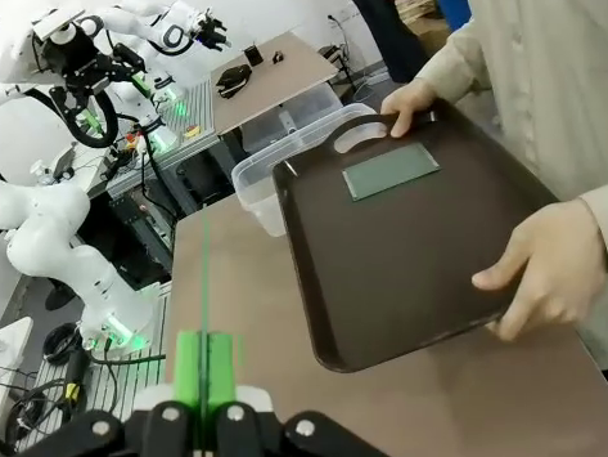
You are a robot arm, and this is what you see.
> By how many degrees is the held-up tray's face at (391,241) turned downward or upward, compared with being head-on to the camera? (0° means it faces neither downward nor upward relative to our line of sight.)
47° up
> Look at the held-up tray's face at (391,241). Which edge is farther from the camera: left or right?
Left
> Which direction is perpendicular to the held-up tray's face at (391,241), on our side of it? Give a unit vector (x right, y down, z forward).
x=-0.35, y=-0.72, z=-0.59
